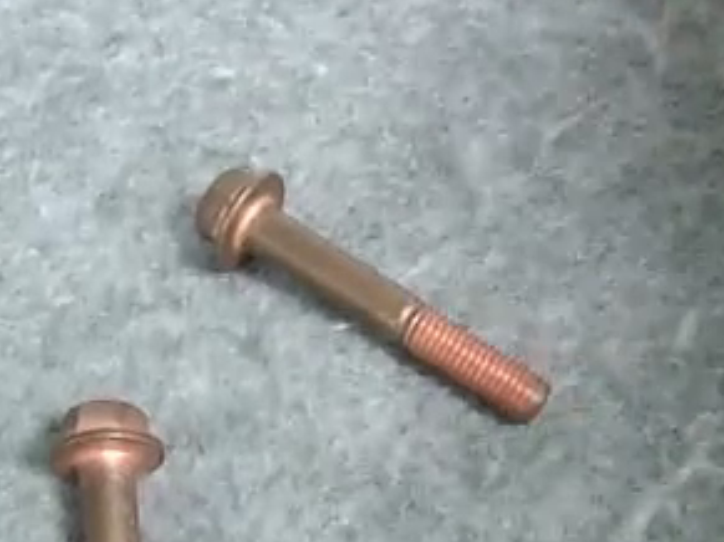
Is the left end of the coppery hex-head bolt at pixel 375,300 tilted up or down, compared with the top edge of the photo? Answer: up
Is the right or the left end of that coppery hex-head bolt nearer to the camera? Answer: right
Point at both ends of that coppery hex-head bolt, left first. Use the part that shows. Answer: 204,192 and 542,406
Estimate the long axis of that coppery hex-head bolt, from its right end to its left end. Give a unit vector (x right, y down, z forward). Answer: [-0.80, -0.49, 0.33]
